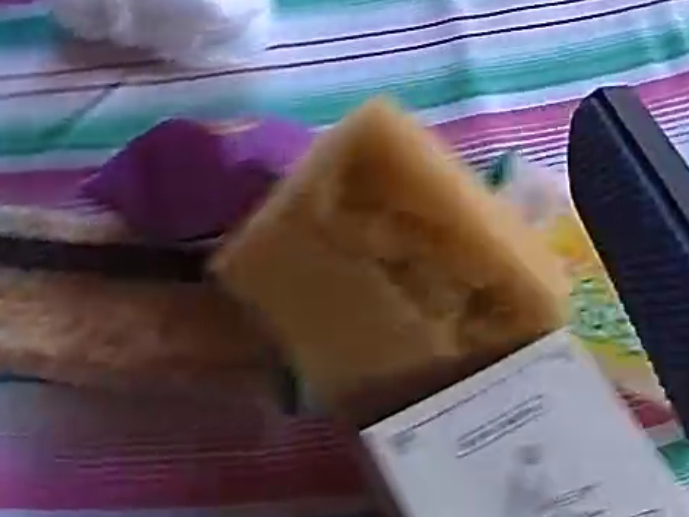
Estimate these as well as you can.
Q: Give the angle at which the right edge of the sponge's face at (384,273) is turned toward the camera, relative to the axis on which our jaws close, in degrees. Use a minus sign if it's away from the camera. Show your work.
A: Normal (right, down, forward): (-0.11, 0.36, -0.93)
Line between the fingertips: (1.00, -0.02, 0.08)
Result: 11
